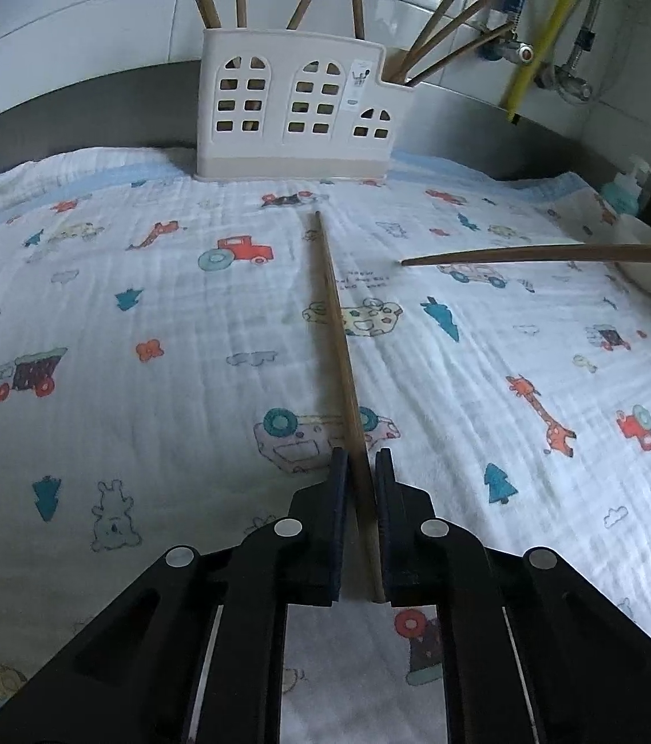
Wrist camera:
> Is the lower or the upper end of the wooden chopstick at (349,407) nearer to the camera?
lower
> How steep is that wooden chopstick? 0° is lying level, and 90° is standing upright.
0 deg
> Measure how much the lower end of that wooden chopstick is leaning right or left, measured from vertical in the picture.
right by 9 deg
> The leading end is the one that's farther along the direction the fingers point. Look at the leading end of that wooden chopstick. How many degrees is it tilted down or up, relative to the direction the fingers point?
up by 37 deg
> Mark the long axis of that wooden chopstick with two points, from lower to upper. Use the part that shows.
(382,602) and (320,211)
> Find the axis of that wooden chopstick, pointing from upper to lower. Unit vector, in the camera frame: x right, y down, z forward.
(0.09, 0.79, -0.60)
